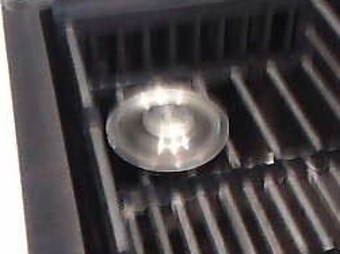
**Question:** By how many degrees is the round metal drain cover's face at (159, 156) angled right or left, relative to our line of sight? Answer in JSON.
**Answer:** {"direction": "right", "degrees": 1}

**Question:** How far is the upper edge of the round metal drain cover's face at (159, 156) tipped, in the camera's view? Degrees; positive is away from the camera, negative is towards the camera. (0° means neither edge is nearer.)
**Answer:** 41

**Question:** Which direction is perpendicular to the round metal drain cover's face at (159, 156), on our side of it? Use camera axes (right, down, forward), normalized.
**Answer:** (0.02, -0.70, -0.72)

